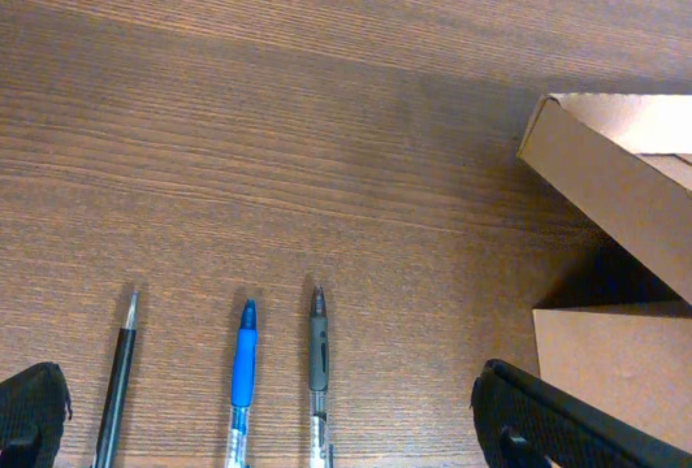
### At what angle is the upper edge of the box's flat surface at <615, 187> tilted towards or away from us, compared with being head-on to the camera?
1° towards

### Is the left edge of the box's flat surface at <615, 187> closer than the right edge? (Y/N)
N

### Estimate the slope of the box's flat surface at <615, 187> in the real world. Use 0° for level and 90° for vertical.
89°

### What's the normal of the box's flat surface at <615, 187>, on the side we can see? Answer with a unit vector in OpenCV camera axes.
x=-0.96, y=0.06, z=-0.27

